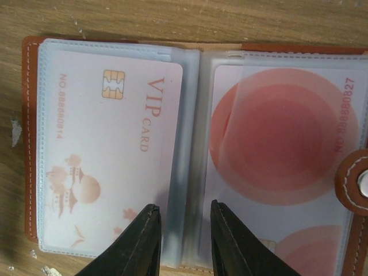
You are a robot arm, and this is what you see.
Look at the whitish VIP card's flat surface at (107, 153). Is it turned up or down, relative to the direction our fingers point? up
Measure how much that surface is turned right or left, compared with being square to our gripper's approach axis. 4 degrees left
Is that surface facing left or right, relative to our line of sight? left
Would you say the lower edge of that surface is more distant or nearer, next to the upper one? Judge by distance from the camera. more distant
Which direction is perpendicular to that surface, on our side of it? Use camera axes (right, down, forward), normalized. x=-0.08, y=0.09, z=-0.99
